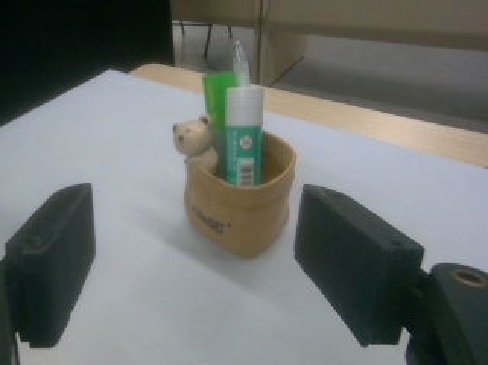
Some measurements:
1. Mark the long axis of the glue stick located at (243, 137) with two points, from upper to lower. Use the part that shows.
(245, 87) and (241, 184)
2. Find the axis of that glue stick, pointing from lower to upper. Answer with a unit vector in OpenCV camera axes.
[0.04, -0.97, -0.22]
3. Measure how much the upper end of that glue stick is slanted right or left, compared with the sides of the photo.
2° right
